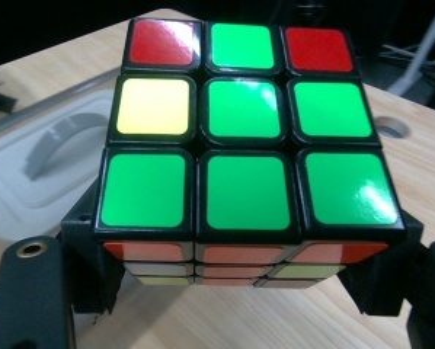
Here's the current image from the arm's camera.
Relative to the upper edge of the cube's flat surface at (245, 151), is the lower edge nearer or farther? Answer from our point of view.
nearer

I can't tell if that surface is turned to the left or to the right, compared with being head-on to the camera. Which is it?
right

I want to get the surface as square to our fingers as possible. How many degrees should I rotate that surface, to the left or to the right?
turn it left by 2°

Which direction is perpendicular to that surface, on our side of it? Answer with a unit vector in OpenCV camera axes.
(0.10, -0.36, -0.93)

